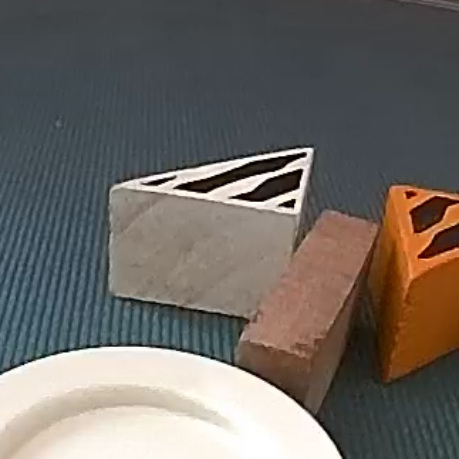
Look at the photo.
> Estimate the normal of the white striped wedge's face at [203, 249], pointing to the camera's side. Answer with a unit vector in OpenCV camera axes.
x=-0.22, y=0.42, z=-0.88
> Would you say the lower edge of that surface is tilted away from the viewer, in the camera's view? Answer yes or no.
Yes.
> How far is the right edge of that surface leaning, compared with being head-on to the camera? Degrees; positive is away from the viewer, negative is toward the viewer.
-15
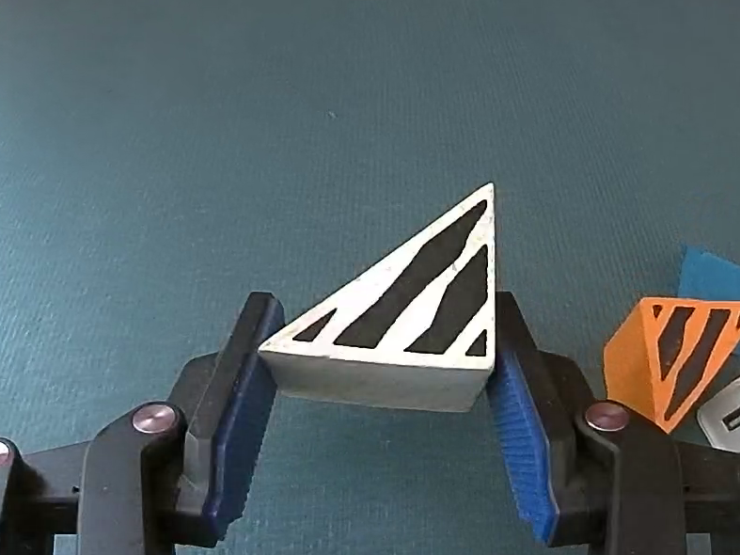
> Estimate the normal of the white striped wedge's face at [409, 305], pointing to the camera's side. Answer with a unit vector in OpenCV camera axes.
x=-0.02, y=-0.50, z=-0.86
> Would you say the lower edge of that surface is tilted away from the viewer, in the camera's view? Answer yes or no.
No.
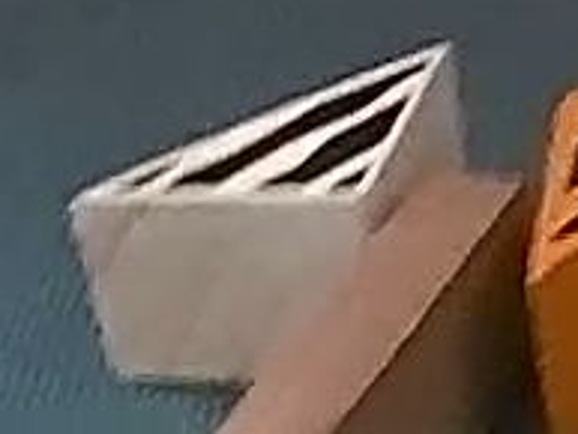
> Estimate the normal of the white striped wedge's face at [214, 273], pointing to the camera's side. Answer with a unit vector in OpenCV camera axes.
x=-0.35, y=0.53, z=-0.77
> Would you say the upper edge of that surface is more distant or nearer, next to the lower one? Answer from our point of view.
Nearer.
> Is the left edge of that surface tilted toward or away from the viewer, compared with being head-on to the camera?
Away.
